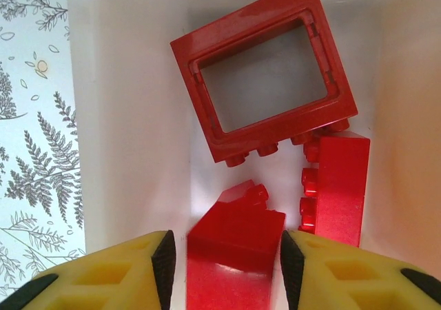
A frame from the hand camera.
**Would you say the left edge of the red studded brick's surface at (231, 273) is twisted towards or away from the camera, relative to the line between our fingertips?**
Away

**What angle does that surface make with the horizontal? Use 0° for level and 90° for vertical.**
1 degree

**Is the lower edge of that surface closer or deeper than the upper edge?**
Deeper

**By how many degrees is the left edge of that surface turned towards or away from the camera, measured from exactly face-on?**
Away by 13 degrees

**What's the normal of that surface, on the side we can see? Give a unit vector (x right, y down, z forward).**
x=-0.22, y=0.18, z=-0.96

